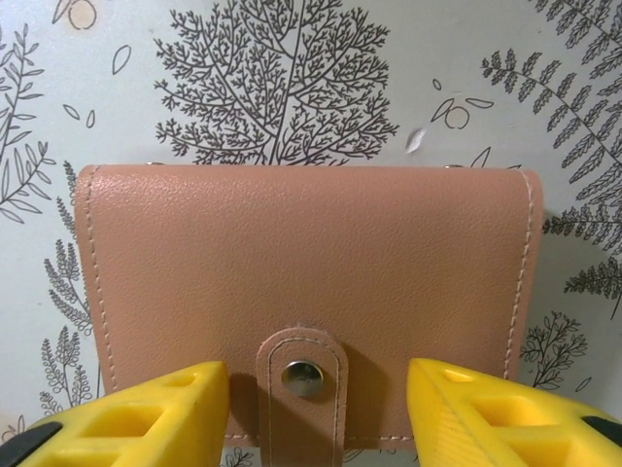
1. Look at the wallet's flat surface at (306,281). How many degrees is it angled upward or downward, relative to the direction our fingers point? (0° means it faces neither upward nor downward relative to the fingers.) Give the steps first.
Normal (right, down, forward): [-0.03, 0.23, -0.97]
Fingers: [0.00, -0.42, 0.91]
Result: 12 degrees up.
